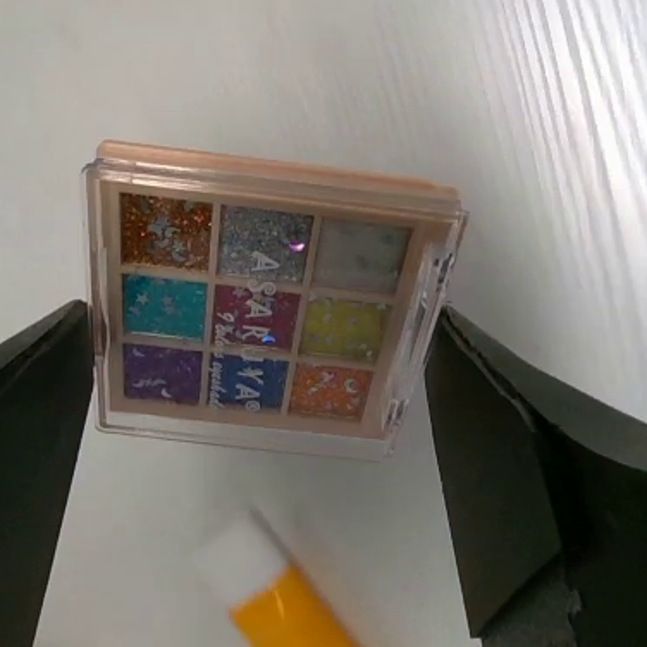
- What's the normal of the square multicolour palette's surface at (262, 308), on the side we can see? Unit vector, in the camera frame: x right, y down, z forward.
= (-0.02, 0.63, -0.77)
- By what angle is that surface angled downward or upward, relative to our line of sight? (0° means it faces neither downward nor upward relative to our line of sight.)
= 38 degrees down
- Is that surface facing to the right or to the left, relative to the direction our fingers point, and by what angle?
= 3 degrees left
